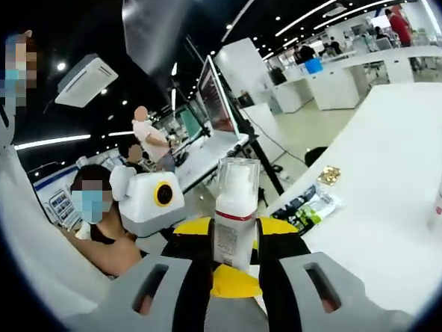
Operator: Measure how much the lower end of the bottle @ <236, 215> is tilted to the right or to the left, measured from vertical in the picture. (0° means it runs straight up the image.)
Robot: left by 6 degrees
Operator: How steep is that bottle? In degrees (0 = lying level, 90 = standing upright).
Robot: 47 degrees
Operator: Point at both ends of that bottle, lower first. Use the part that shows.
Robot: <229, 270> and <242, 158>
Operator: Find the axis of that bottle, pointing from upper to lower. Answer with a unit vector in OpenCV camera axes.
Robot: x=-0.10, y=0.99, z=0.02
